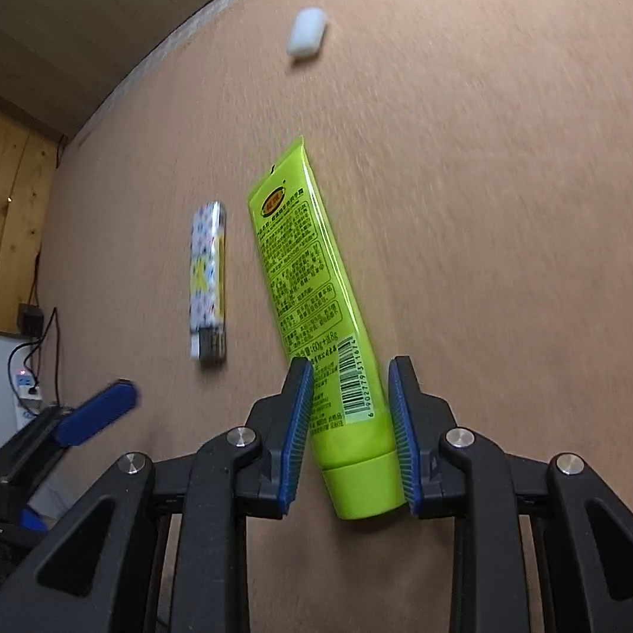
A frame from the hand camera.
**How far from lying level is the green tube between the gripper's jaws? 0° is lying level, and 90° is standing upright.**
7 deg

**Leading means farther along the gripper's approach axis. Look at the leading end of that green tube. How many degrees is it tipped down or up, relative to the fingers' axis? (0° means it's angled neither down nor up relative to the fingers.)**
45 deg up

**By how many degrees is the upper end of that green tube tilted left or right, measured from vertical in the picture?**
18 deg left

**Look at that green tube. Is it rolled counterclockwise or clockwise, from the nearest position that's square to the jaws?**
counterclockwise

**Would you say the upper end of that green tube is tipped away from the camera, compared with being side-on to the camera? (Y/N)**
Y

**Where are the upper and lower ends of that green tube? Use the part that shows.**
(268,147) and (387,512)

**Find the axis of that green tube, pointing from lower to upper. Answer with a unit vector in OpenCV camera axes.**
x=-0.28, y=-0.87, z=0.40

